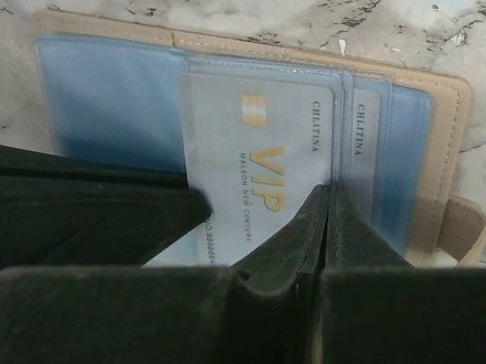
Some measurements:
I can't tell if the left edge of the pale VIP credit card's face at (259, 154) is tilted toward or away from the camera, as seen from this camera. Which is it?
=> Away.
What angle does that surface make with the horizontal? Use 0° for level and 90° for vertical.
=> 4 degrees.
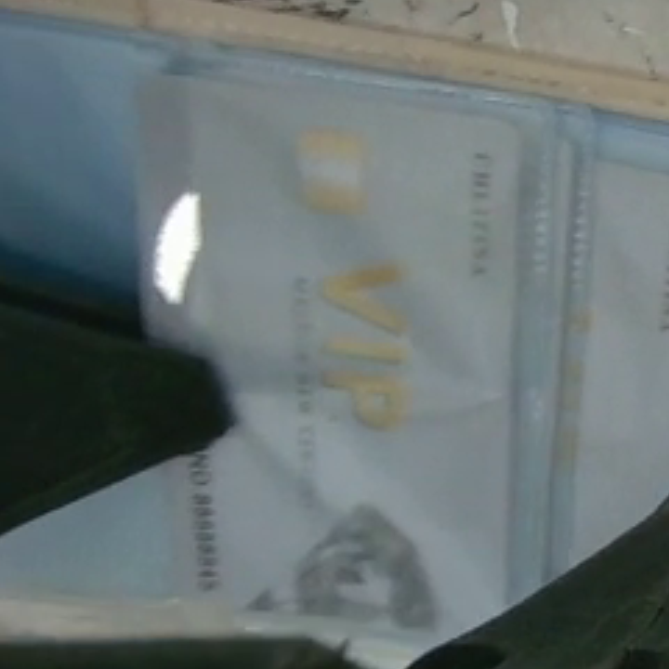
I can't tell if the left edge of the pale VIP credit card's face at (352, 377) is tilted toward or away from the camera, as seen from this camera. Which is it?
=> Away.
